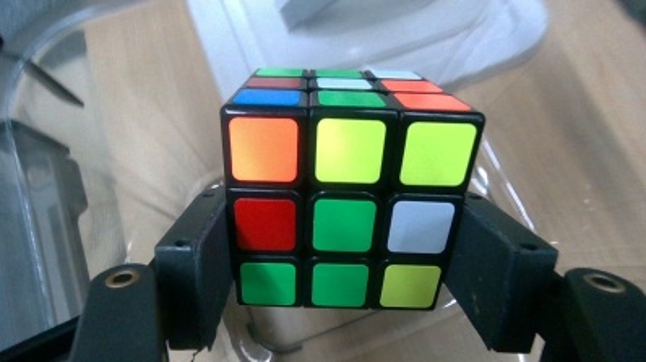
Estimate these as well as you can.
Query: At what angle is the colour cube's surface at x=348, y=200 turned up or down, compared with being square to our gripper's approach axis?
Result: down by 4 degrees
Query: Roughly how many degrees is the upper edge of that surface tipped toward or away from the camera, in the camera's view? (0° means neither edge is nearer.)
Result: toward by 22 degrees
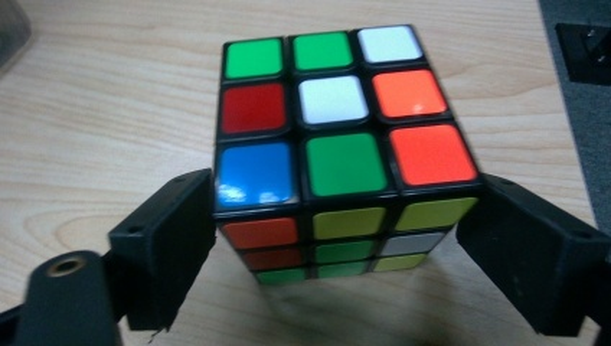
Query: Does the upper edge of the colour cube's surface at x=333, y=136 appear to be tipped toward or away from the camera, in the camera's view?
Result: away
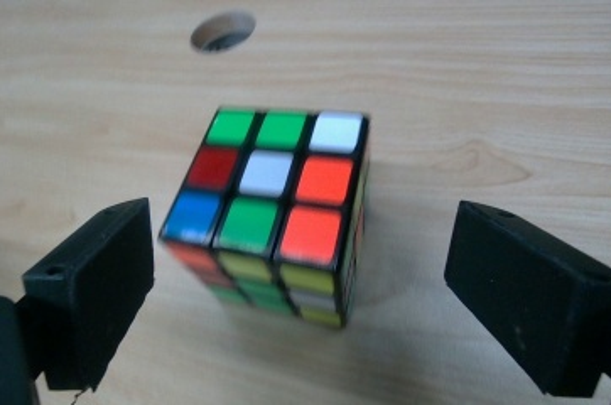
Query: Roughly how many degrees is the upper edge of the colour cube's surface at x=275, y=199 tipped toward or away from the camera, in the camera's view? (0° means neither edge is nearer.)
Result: away by 32 degrees
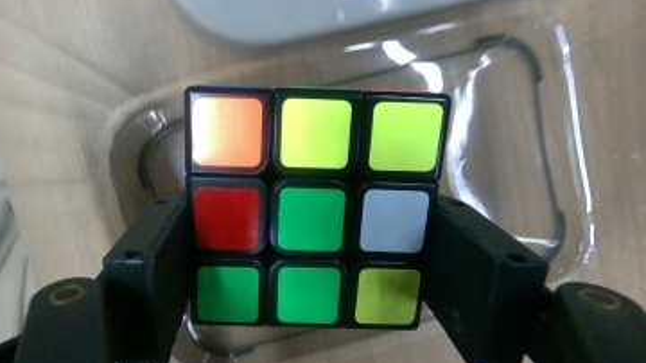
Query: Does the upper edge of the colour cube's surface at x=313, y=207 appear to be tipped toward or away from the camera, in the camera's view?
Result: toward
